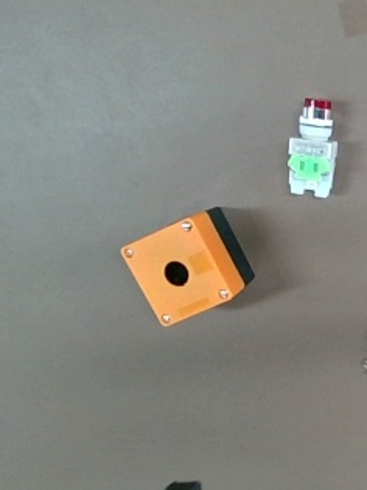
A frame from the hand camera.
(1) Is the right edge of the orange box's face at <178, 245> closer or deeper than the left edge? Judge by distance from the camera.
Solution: Closer
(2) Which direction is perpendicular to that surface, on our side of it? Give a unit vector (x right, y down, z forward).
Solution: x=-0.40, y=0.21, z=-0.89
